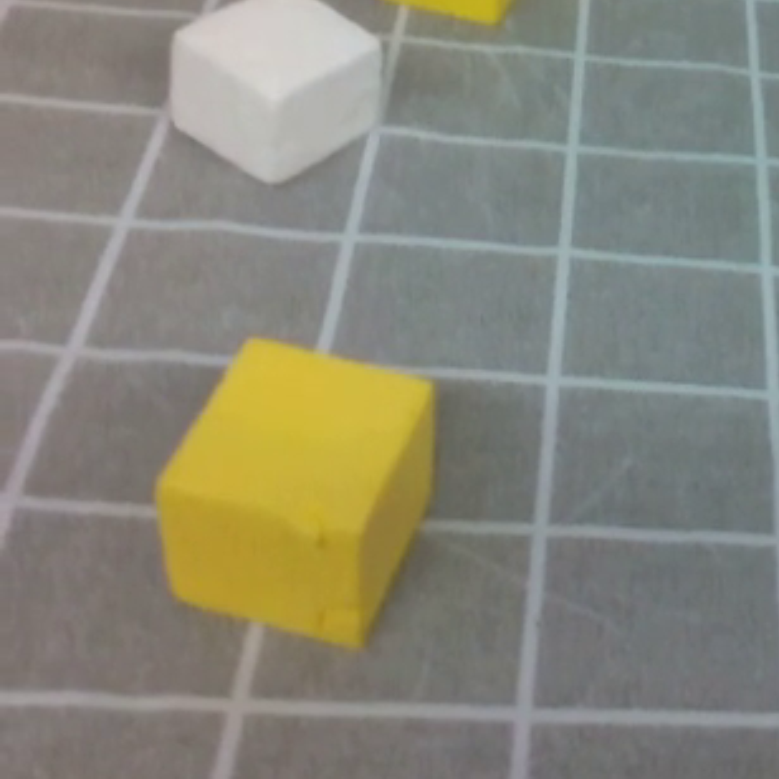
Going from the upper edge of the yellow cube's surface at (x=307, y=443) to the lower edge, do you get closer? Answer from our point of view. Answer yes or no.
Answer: yes
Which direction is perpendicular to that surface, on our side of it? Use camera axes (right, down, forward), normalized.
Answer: [0.04, -0.61, -0.79]
